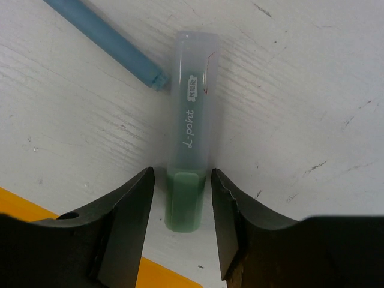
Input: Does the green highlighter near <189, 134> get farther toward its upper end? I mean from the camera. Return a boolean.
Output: False
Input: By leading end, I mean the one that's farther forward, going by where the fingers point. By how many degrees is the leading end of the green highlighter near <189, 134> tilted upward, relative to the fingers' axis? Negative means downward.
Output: 53
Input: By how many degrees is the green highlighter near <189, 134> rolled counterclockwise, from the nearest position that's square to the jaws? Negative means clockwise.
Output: -5
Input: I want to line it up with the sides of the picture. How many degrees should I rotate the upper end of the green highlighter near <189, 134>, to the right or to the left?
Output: Turn it 5 deg to the left.
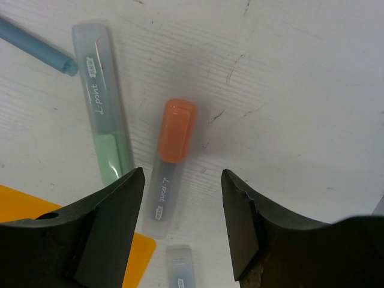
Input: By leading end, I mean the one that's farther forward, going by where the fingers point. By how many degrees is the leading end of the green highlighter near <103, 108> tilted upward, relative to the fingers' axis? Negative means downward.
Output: 54
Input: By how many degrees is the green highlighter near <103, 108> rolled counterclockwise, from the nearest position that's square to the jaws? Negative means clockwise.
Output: 7
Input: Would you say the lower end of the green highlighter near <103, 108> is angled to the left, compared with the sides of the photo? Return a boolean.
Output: False
